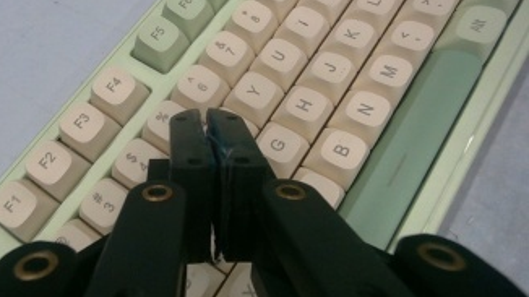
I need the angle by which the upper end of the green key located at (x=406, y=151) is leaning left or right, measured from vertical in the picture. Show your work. Ends: upper (x=461, y=51); lower (x=359, y=237)
Result: 29° right
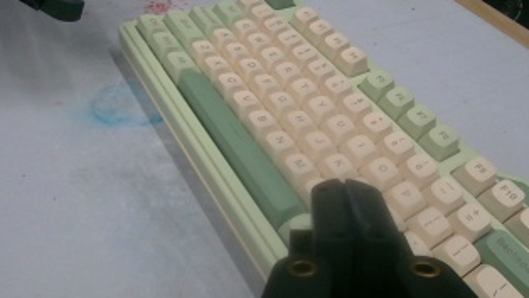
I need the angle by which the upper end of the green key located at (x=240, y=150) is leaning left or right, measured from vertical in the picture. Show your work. Ends: upper (x=185, y=72); lower (x=291, y=220)
Result: 36° left
